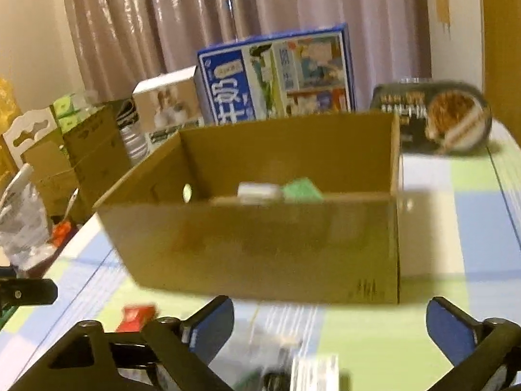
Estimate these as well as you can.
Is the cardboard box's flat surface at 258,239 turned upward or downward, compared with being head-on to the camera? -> down
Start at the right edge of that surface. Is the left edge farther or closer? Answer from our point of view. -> farther
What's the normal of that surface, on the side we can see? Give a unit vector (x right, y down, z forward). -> x=-0.31, y=0.55, z=-0.77
